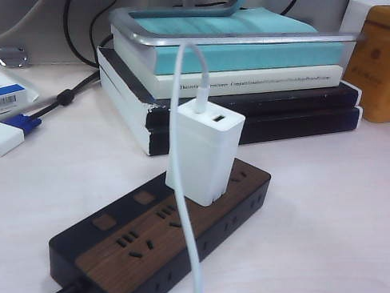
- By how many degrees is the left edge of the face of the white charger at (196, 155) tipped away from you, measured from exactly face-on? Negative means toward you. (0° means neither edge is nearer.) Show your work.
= Normal (right, down, forward): [-0.52, 0.31, -0.80]
Result: 33
